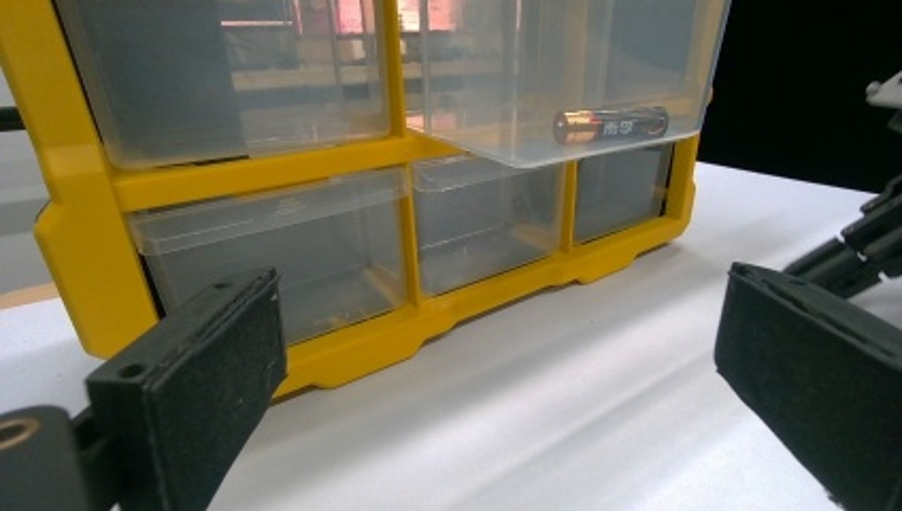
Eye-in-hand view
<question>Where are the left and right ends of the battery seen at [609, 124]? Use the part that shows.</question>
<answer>[554, 128] and [669, 119]</answer>
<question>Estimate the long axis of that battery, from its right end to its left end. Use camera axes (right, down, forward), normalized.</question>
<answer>(-0.88, 0.19, -0.44)</answer>
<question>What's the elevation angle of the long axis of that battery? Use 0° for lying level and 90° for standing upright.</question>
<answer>3 degrees</answer>
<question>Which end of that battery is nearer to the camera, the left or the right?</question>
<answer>left</answer>
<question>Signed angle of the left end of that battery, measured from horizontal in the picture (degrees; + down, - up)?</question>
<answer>5</answer>
